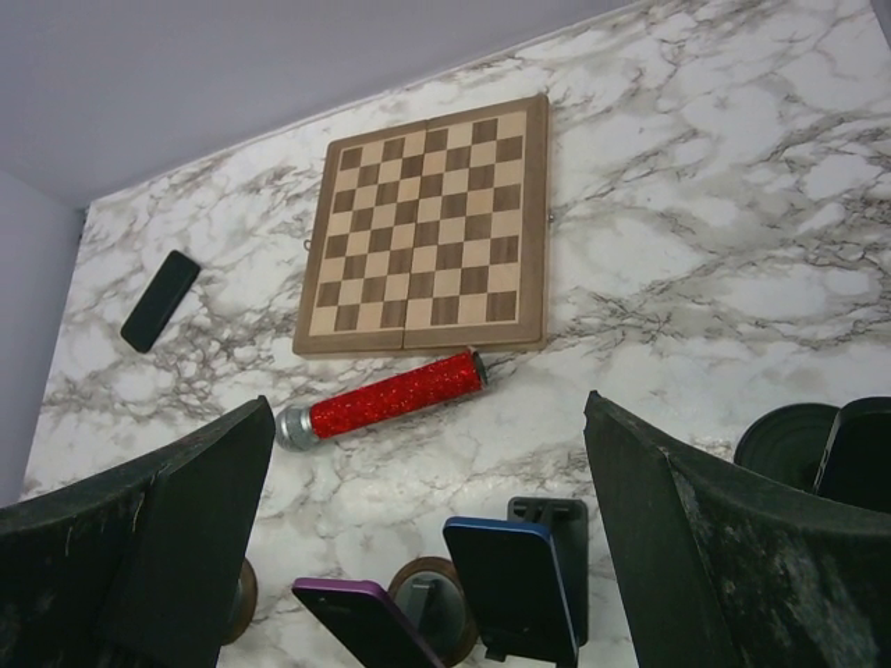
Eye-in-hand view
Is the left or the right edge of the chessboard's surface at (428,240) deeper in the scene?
Left

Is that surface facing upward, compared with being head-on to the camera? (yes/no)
Yes

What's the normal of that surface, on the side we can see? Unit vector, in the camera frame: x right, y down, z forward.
(-0.38, -0.33, -0.86)

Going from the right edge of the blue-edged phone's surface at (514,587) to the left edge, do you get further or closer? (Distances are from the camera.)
Further

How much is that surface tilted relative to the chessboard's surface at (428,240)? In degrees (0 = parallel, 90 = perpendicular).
51°

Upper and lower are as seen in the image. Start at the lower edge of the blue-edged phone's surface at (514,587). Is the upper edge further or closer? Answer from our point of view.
Closer

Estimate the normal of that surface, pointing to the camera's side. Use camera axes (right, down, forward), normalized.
(-0.29, 0.53, -0.80)

